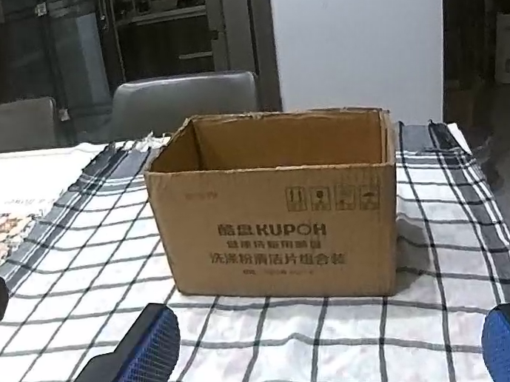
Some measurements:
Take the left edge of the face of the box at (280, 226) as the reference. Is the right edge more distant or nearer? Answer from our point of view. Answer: nearer
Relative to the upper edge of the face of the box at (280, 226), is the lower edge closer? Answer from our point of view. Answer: no
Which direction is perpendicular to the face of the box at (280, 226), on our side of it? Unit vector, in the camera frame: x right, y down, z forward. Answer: (-0.21, 0.51, -0.84)
